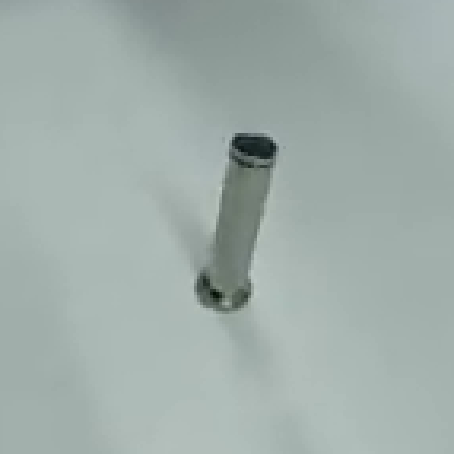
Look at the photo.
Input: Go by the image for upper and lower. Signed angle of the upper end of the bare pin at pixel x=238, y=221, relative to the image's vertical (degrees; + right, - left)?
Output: 13
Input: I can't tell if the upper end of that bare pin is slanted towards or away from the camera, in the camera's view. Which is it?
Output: Towards
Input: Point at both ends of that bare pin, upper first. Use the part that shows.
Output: x=257, y=133 and x=217, y=310
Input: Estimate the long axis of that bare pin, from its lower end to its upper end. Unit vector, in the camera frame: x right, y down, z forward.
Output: (0.15, -0.68, -0.72)
